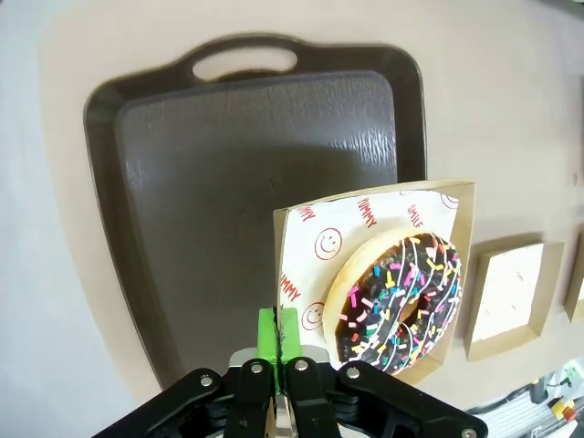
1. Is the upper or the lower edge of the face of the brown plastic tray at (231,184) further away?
lower
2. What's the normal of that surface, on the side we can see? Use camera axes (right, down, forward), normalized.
(0.06, 0.28, -0.96)
